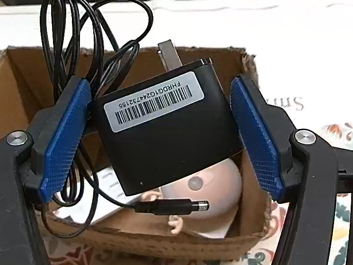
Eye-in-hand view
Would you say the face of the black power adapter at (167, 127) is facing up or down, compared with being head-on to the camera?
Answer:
Up
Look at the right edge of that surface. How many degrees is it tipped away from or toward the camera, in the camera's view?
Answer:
3 degrees away
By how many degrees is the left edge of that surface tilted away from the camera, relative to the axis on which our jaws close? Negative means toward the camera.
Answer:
-1
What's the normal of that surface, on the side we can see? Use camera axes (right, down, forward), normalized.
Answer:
[0.08, -0.12, -0.99]
